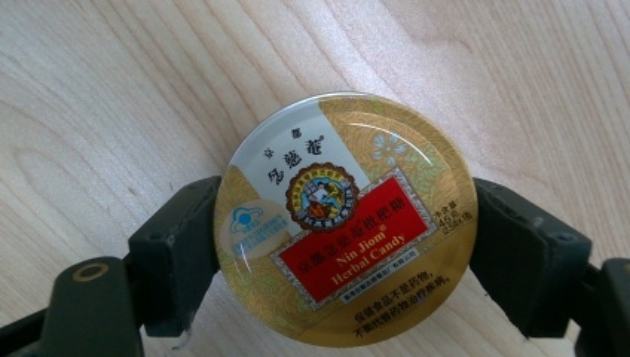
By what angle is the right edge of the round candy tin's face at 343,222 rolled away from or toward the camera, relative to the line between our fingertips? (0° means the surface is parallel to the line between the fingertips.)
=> away from the camera by 2°
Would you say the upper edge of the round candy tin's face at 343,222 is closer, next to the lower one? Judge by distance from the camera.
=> yes
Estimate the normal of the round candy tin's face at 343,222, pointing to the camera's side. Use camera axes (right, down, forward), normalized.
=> (0.04, 0.20, -0.98)
